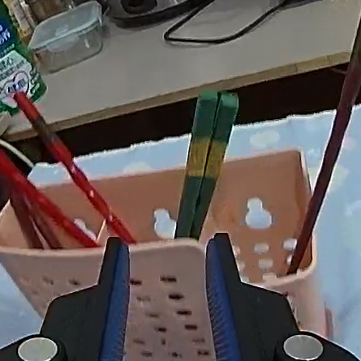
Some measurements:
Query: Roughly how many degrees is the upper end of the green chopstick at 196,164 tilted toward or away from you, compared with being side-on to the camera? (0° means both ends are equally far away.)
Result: 38° toward
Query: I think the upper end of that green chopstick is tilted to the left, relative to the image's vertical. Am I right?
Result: nope
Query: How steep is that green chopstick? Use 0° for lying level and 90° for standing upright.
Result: 66°
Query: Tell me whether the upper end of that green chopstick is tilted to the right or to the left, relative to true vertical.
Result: right
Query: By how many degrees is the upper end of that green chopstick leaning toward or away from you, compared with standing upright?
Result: 7° toward
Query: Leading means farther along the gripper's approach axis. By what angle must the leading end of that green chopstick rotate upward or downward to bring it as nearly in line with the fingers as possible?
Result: turn it 71° up
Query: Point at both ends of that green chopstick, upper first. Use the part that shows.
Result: 209,90 and 182,239
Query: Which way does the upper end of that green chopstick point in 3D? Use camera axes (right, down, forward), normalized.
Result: [0.12, -0.76, -0.63]
